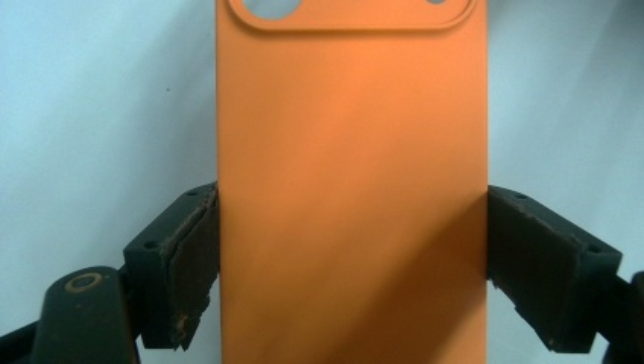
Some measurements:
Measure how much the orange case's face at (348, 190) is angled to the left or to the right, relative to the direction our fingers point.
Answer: 2° right
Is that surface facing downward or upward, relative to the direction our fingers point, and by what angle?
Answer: 16° up
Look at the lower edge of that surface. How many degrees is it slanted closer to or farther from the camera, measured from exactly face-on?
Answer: 3° farther
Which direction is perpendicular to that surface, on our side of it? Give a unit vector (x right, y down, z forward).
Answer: (0.03, 0.03, -1.00)
